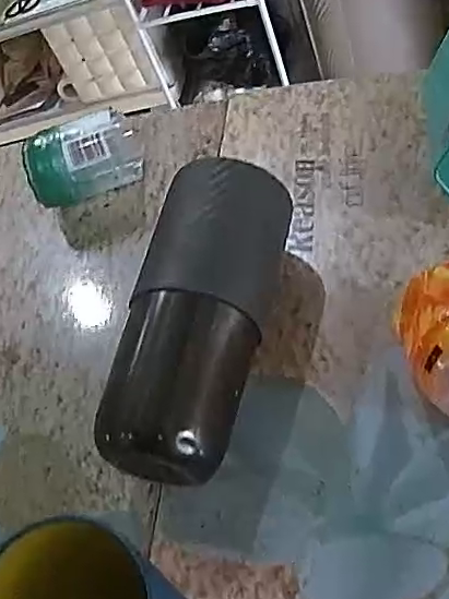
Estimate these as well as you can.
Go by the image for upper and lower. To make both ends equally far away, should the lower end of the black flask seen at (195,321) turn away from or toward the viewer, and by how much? turn it away from the viewer by 25°
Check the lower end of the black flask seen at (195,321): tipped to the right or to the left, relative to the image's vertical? to the left
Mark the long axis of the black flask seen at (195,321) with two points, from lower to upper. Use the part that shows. (144,480) and (246,162)
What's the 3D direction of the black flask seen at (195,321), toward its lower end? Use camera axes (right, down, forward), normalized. x=-0.26, y=0.86, z=-0.43
